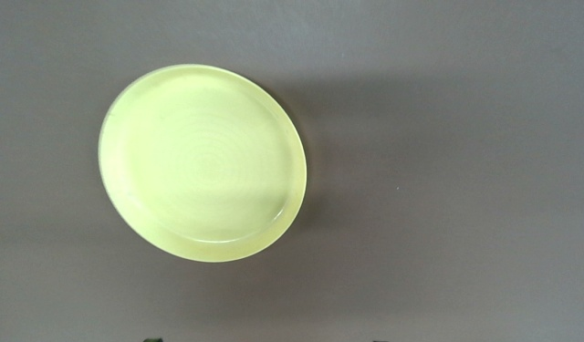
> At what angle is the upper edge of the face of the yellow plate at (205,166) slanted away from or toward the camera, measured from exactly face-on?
Toward the camera by 18°.
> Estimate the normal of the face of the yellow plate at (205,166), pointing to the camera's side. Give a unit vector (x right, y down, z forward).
[0.00, 0.30, -0.95]
